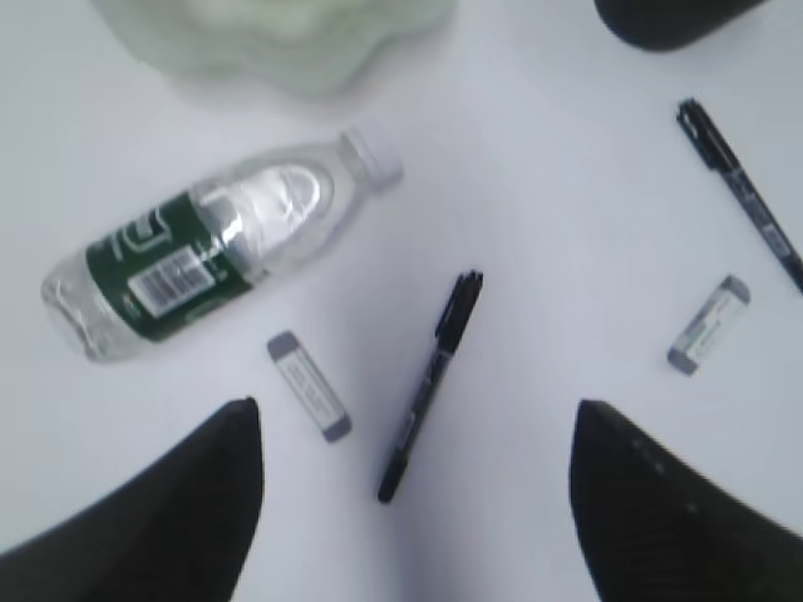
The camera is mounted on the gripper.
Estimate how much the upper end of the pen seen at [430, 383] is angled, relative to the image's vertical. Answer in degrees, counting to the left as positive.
-22

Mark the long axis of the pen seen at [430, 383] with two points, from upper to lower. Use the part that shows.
[476, 271] and [381, 502]

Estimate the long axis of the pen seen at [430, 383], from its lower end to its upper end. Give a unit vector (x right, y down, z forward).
[0.38, -0.92, -0.06]

